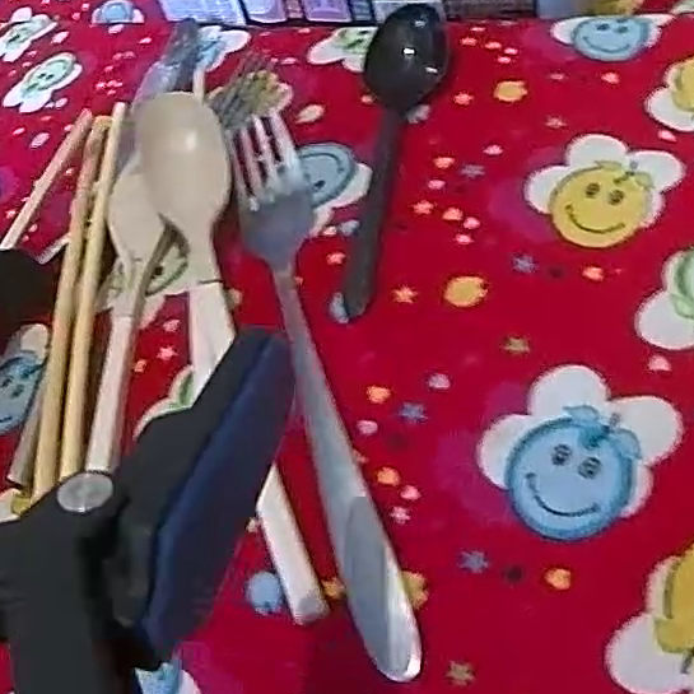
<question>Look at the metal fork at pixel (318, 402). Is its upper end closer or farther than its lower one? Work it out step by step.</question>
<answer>Ends: upper (254, 114); lower (405, 680)
Axis, lower to upper (right, down, forward): (-0.22, -0.77, 0.60)
Result: farther</answer>
